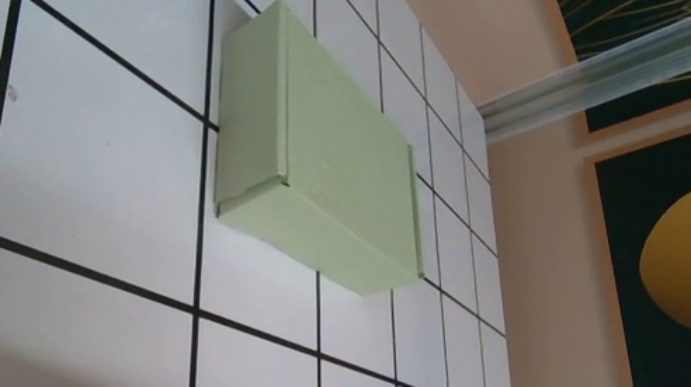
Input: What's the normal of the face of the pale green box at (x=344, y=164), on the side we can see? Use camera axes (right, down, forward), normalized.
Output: [0.85, -0.29, -0.43]
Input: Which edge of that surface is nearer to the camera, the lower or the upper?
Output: Lower
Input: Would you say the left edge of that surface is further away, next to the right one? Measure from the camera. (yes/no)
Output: No
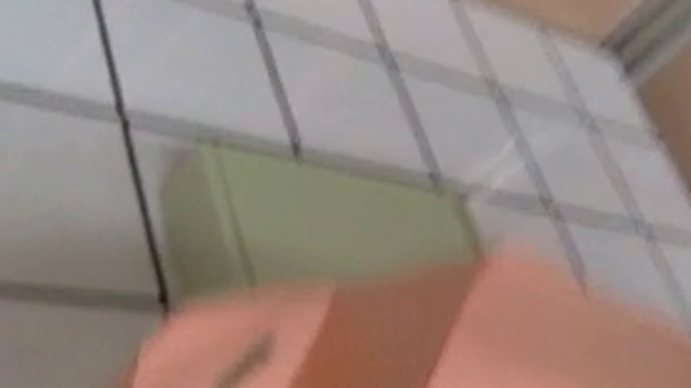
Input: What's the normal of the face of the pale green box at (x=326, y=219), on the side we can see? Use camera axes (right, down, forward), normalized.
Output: [0.57, -0.59, -0.57]
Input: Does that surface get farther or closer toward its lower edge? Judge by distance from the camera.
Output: Closer
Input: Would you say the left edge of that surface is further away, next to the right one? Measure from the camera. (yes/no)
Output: No
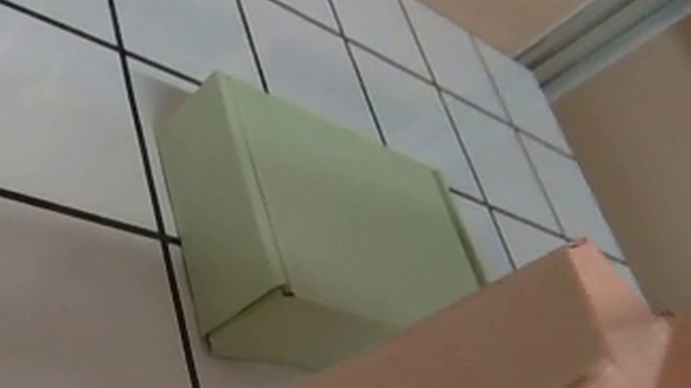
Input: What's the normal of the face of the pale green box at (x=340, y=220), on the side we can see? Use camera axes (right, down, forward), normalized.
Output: [0.74, -0.52, -0.42]
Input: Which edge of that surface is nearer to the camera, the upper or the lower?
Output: Lower
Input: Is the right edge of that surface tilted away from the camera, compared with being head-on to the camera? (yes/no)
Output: Yes
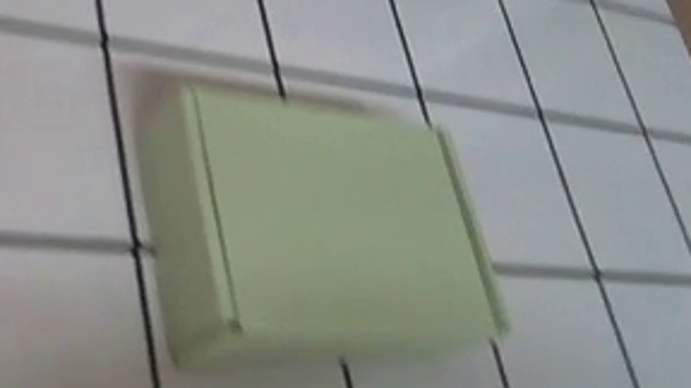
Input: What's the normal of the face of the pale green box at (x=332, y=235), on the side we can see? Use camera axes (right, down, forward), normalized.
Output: [0.66, -0.38, -0.65]
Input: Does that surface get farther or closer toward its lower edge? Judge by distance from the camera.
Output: Closer
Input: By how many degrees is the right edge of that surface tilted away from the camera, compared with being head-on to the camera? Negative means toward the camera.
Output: 44
